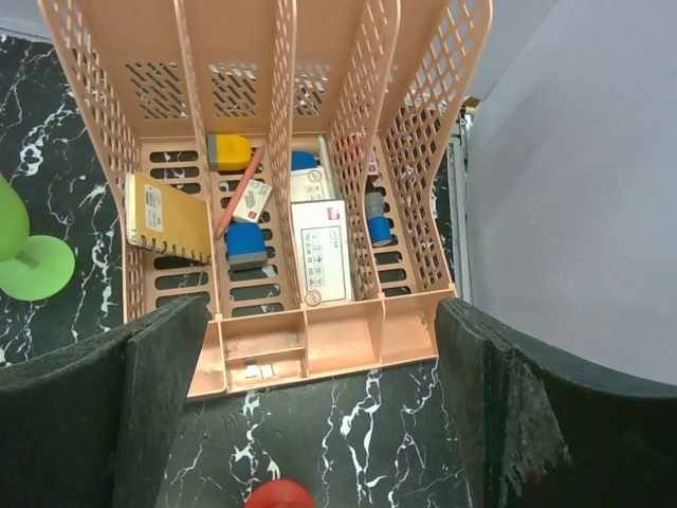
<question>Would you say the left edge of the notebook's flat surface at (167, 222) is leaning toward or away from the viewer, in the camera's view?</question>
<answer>Toward.</answer>
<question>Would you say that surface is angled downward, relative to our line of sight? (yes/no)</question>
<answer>No.</answer>
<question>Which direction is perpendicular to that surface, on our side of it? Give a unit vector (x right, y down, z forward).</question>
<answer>[0.85, -0.32, -0.42]</answer>
